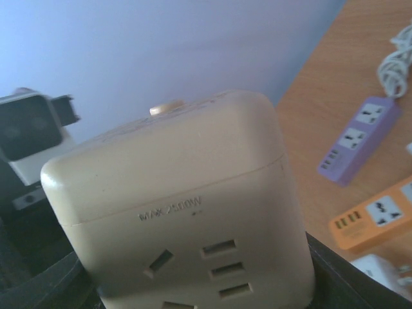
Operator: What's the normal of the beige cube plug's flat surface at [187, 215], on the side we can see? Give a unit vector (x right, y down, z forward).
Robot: (0.00, 0.30, -0.95)
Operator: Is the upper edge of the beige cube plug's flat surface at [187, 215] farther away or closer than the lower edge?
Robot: Closer.
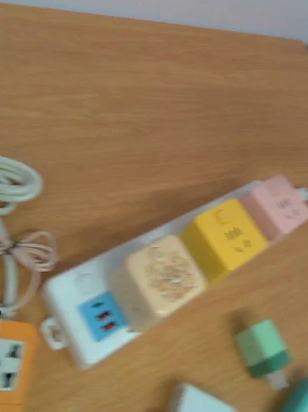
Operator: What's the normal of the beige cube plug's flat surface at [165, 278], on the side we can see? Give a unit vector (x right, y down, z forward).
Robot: (0.36, -0.45, -0.82)
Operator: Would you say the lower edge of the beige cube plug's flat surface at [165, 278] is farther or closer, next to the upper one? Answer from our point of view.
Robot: Closer.
